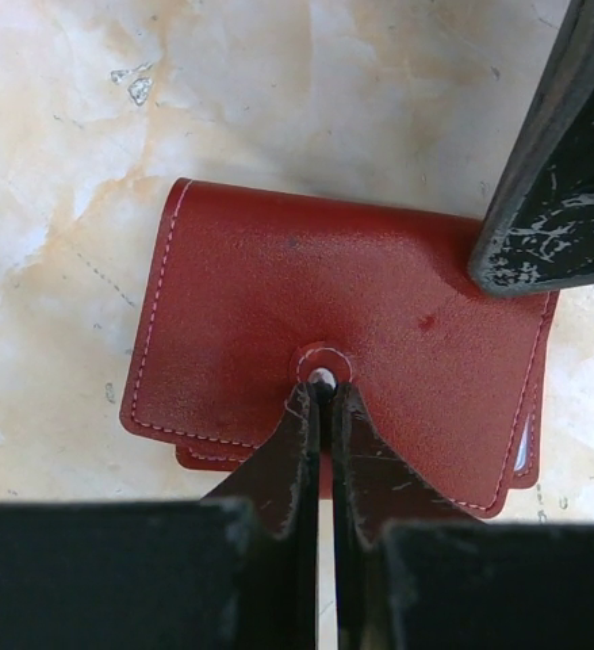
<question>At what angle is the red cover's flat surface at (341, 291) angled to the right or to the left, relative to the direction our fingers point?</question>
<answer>Right by 2 deg.</answer>
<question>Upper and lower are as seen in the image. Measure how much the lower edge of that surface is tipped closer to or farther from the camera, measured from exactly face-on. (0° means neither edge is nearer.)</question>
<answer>Farther by 2 deg.</answer>
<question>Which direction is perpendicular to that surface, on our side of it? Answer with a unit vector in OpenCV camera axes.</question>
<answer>x=-0.03, y=0.08, z=-1.00</answer>
